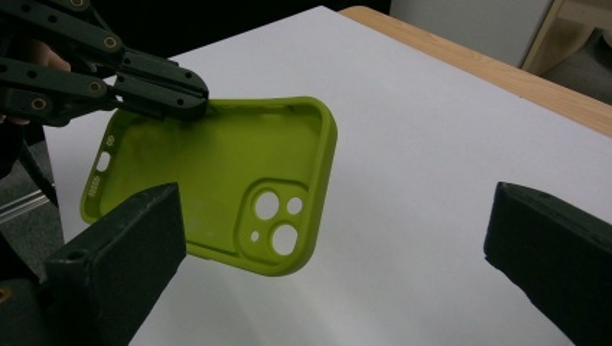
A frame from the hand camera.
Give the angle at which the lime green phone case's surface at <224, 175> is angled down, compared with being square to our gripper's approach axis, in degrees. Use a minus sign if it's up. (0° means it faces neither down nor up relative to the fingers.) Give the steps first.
Normal (right, down, forward): [-0.42, -0.26, -0.87]
Fingers: [-0.01, -0.31, 0.95]
Result: -35

